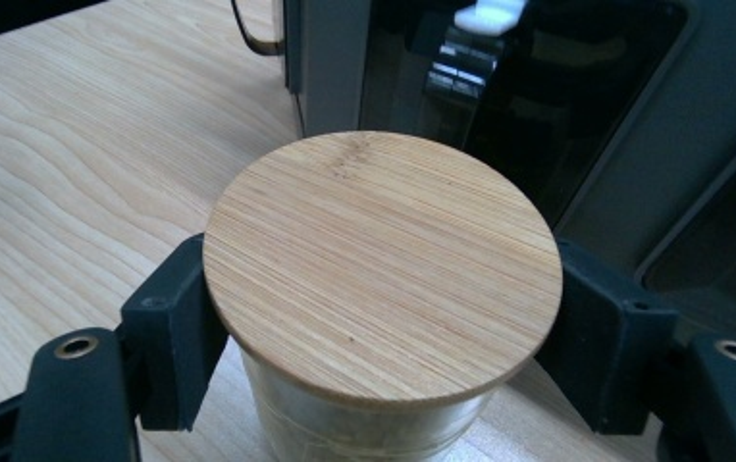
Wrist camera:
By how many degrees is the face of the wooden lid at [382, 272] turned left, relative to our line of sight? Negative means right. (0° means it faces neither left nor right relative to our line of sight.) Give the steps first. Normal (right, down, forward): [0.08, -0.66, -0.74]
Result: -8
